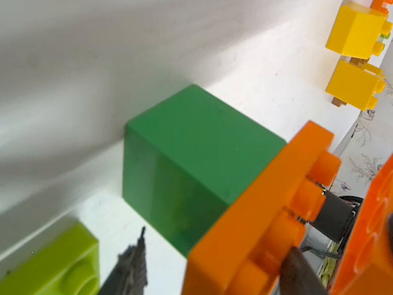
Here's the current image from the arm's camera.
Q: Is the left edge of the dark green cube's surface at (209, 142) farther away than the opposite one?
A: Nope
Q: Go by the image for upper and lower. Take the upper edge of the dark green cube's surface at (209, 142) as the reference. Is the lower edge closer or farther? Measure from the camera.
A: Closer
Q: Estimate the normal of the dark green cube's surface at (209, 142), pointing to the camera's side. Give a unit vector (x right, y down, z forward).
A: [0.20, -0.65, -0.73]
